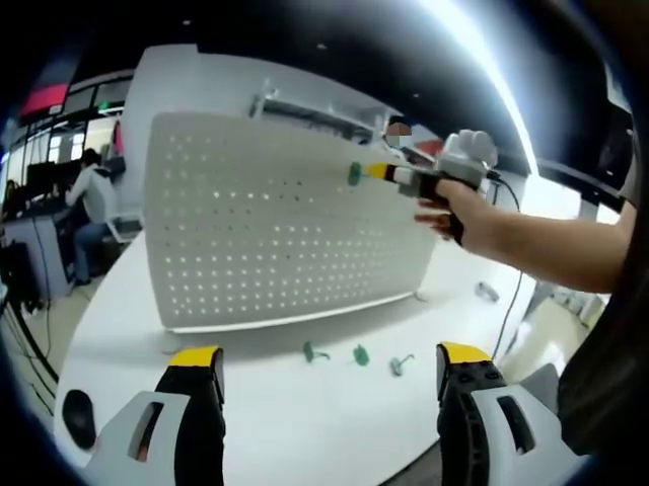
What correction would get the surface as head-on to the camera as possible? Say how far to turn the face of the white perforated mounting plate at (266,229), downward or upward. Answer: Turn it up by 18 degrees.
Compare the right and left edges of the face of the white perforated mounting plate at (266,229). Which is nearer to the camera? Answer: Left.
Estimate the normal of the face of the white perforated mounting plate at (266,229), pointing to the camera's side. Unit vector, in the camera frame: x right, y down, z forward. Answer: [0.48, 0.36, -0.80]
